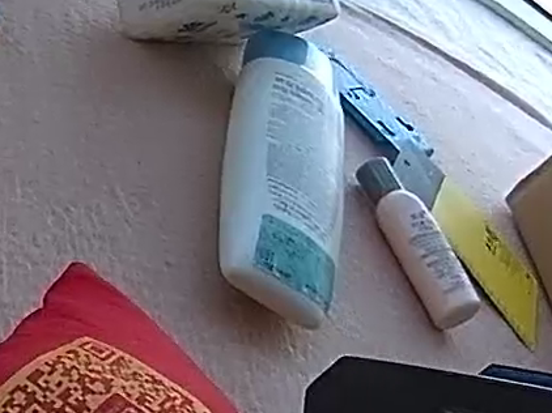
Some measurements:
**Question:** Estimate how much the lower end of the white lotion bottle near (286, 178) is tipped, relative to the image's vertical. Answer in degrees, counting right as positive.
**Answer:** -2

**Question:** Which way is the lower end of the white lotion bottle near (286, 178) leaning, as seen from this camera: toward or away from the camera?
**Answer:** Toward the camera

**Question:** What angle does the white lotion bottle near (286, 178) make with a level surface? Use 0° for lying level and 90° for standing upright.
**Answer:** 5 deg

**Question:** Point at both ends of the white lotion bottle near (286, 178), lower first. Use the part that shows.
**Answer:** (279, 325) and (288, 32)

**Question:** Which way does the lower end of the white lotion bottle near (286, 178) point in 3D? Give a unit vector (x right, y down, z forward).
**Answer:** x=-0.05, y=0.69, z=-0.72

